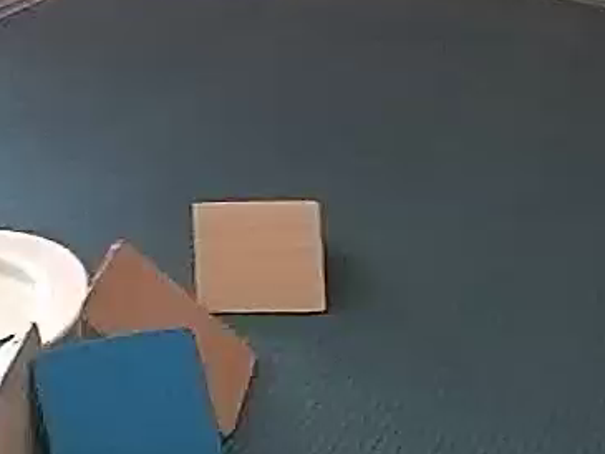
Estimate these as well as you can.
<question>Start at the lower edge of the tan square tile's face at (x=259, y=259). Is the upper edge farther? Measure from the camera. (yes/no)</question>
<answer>yes</answer>
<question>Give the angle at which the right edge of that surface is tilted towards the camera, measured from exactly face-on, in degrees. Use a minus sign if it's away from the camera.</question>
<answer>4</answer>
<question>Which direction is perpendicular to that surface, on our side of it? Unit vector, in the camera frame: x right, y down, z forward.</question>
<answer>x=-0.03, y=-0.26, z=-0.96</answer>
